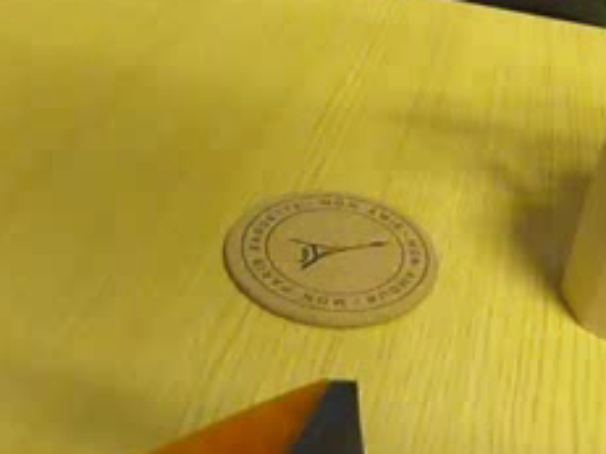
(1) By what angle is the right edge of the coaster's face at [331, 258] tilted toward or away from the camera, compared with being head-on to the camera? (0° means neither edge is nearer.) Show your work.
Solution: Normal (right, down, forward): (0.04, -0.72, -0.69)
Result: away by 5 degrees
